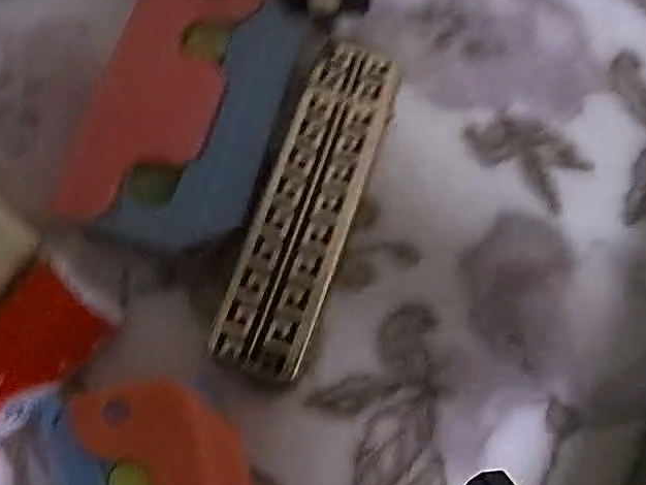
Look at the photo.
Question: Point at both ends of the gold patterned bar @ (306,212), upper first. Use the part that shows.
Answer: (357,45) and (252,380)

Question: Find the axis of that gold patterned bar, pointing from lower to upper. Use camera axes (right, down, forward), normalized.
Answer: x=0.28, y=-0.92, z=0.27

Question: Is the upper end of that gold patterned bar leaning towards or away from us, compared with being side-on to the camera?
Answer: Away from us.

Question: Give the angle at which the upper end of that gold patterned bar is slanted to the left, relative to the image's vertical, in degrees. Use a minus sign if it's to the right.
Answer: -17

